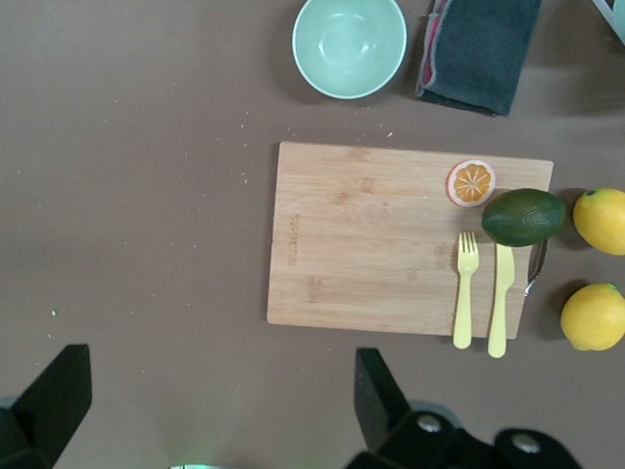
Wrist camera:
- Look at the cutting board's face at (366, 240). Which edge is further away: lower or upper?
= lower
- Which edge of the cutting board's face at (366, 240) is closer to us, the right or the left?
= left
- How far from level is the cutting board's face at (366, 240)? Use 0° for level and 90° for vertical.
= 1°
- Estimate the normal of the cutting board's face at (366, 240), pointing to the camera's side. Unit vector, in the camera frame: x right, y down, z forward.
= x=0.08, y=0.31, z=-0.95
